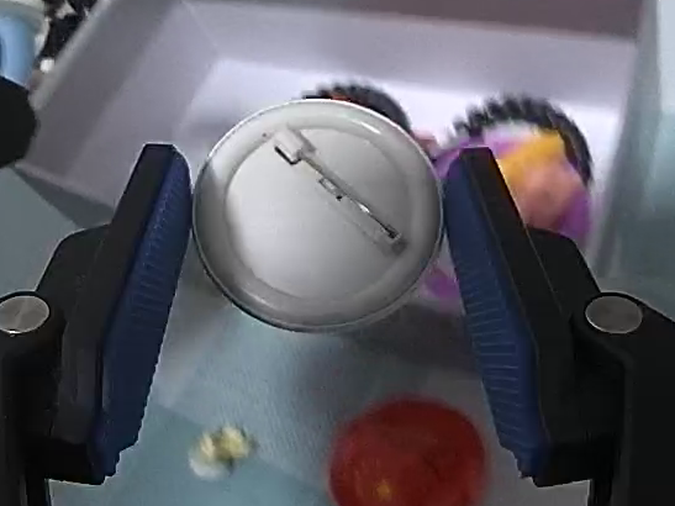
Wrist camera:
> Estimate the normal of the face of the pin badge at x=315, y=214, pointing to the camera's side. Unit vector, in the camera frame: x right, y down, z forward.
(0.00, -0.16, -0.99)
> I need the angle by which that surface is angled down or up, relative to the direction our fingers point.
45° up.
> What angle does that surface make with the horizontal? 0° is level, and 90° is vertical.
26°.
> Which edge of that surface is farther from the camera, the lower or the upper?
Upper.
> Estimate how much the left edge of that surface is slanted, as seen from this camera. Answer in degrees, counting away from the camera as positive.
2
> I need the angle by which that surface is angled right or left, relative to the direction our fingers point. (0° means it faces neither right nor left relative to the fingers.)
2° left.
